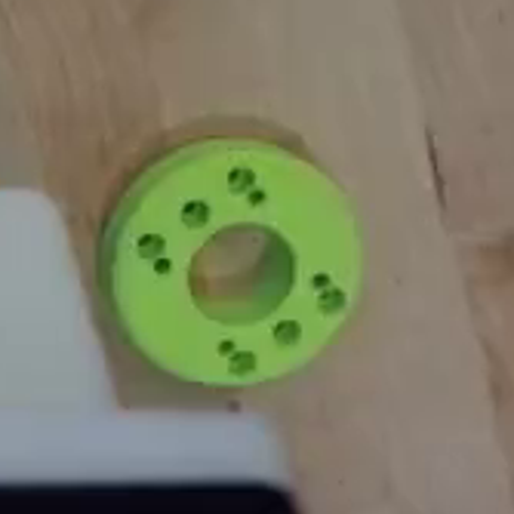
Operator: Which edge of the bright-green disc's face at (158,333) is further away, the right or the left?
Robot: Right
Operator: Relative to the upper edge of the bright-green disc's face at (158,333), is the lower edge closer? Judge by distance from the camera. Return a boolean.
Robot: False
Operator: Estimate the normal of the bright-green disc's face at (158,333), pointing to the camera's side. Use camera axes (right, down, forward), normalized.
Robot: (0.40, 0.38, -0.84)
